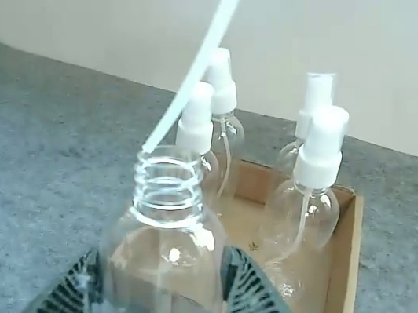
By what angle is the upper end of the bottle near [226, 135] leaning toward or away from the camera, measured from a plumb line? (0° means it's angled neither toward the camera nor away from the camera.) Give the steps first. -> Ends: upper [221, 48]; lower [230, 215]
Axis, lower to upper (right, down, forward): x=-0.08, y=-0.78, z=-0.63
Up: x=0.09, y=-0.82, z=-0.56
Result: Toward by 6°.
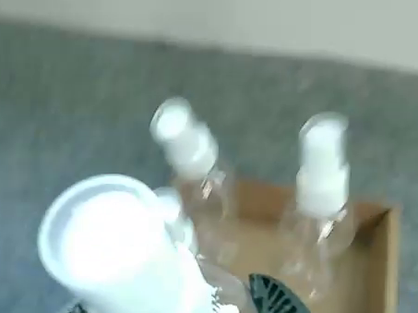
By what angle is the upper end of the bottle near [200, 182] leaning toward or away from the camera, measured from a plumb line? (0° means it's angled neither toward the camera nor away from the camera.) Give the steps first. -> Ends: upper [169, 99]; lower [231, 264]
Axis, lower to upper (right, down, forward): x=-0.18, y=-0.58, z=-0.79
Up: x=-0.10, y=-0.59, z=-0.80
Result: Away by 1°.
